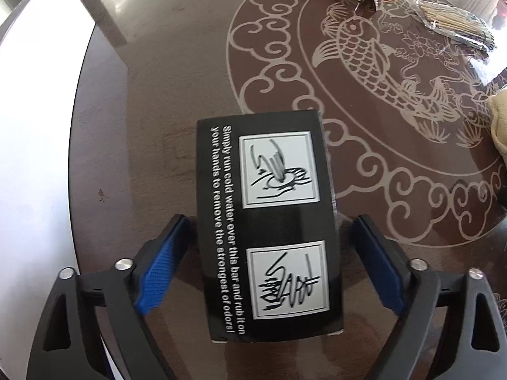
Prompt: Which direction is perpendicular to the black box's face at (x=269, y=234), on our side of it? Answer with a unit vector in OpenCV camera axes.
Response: [-0.06, -0.17, -0.98]

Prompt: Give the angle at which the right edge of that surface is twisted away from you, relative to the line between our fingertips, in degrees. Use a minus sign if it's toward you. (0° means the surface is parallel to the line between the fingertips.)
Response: -1

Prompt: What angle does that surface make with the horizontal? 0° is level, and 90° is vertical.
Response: 1°

